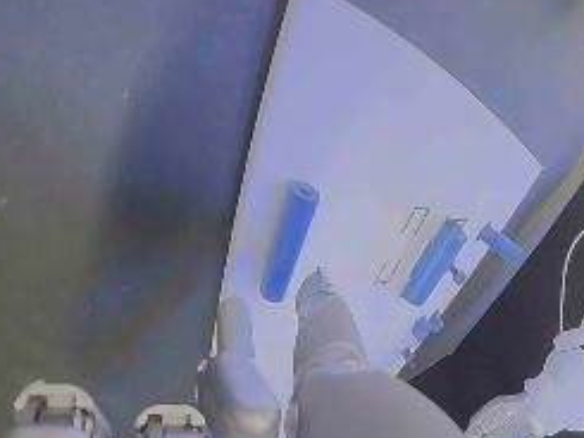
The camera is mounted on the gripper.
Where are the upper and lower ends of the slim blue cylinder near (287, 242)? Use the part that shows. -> (307, 184) and (269, 300)
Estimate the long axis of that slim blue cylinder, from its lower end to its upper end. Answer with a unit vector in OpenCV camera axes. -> (0.33, -0.82, -0.47)
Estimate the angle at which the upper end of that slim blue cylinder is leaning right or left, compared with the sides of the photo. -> 18° right
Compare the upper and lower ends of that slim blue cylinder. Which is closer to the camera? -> Upper
